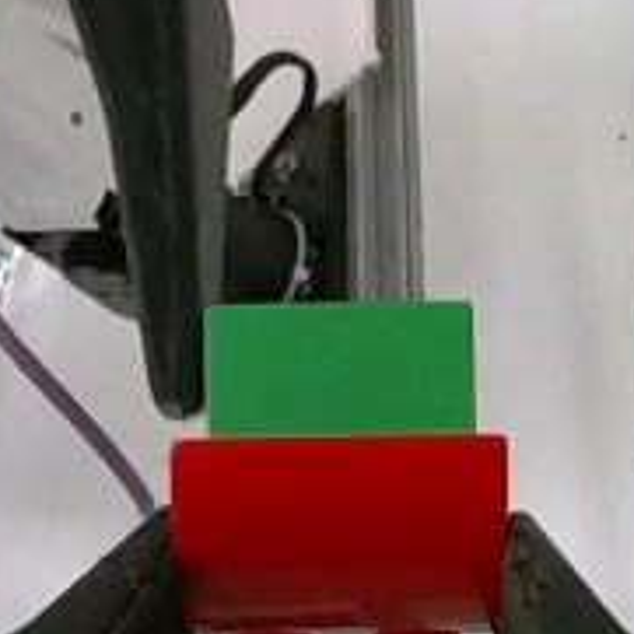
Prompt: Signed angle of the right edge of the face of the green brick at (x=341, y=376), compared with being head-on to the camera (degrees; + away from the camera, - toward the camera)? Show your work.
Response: Normal (right, down, forward): (0.00, -0.26, -0.97)
Result: 1

